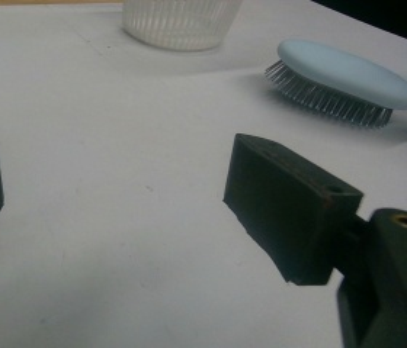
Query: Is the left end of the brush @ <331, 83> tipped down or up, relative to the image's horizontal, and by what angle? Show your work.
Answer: Ends: left <271, 57>; right <401, 112>
Result: 23 degrees up.
